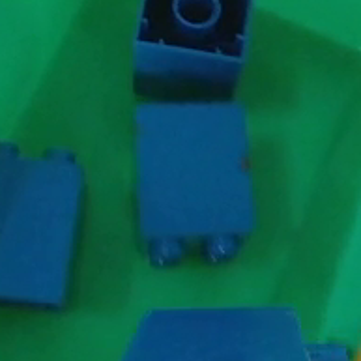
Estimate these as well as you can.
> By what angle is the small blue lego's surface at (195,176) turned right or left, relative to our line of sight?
2° right.
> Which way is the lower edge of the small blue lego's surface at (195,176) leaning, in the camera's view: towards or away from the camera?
Towards.
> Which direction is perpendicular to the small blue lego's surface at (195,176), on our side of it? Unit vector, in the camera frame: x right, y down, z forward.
x=0.02, y=-0.28, z=-0.96
